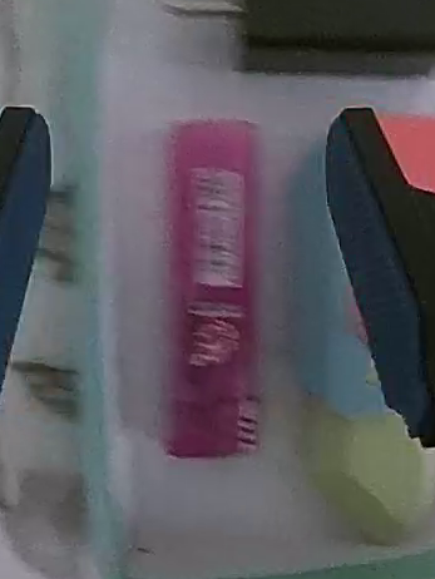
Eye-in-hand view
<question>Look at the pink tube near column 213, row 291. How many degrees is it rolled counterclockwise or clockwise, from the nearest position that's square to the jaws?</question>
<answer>clockwise by 1°</answer>
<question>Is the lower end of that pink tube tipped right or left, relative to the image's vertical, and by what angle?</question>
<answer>left by 1°</answer>
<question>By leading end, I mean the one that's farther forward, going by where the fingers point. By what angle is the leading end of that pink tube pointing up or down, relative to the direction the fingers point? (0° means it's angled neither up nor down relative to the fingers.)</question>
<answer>up by 51°</answer>
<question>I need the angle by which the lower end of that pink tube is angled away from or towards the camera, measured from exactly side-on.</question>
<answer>away from the camera by 3°</answer>
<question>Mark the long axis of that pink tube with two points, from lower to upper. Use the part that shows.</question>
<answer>column 210, row 459 and column 215, row 120</answer>
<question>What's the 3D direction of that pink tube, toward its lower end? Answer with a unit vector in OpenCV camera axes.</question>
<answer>x=-0.01, y=1.00, z=0.05</answer>
